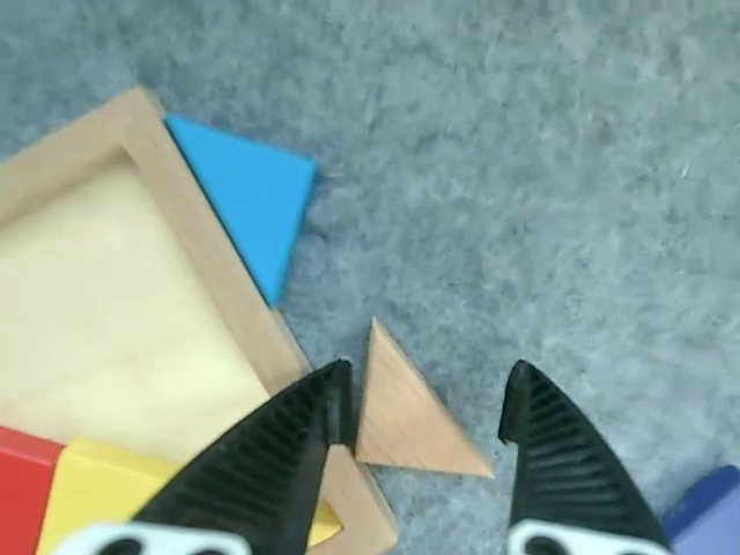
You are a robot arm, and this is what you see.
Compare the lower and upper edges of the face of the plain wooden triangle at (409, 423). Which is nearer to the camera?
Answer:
the upper edge
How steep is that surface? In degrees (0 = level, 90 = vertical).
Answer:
2°
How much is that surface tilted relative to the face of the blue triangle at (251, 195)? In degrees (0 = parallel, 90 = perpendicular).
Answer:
0°
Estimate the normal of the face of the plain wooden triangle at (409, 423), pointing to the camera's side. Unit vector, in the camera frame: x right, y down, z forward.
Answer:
x=0.02, y=0.08, z=-1.00
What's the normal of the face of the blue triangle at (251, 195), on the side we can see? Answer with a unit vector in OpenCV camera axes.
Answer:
x=0.01, y=0.08, z=-1.00
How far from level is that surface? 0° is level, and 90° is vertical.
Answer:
2°
